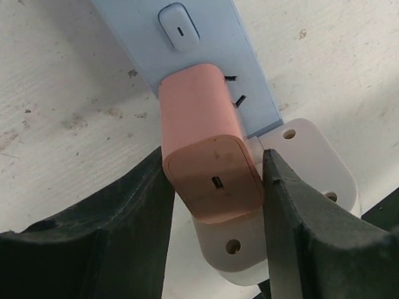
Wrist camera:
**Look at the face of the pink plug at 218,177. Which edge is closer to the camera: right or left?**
left

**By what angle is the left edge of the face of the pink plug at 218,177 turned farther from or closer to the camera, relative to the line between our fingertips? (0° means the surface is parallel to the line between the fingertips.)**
closer by 9 degrees

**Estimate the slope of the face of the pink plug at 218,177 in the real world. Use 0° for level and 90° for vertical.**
20 degrees

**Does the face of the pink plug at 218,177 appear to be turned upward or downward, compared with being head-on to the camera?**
down

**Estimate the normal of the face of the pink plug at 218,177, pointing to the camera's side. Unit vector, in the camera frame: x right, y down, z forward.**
x=0.08, y=0.65, z=-0.76

